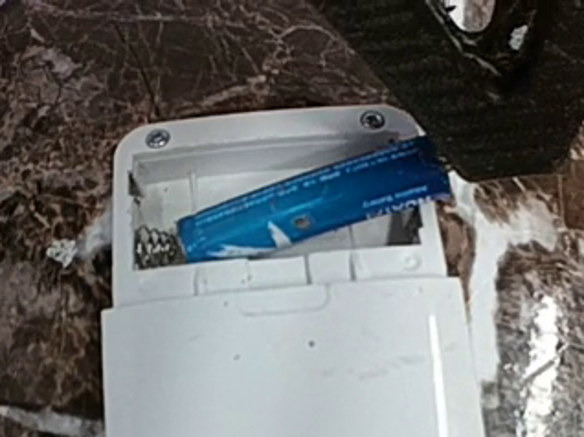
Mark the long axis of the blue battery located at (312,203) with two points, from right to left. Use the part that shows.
(444,164) and (183,249)
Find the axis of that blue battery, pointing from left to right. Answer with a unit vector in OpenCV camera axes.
(0.94, -0.32, -0.11)
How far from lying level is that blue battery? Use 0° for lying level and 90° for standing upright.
14°.
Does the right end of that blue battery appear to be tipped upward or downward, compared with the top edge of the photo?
Up.
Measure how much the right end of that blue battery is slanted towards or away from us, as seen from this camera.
4° towards.
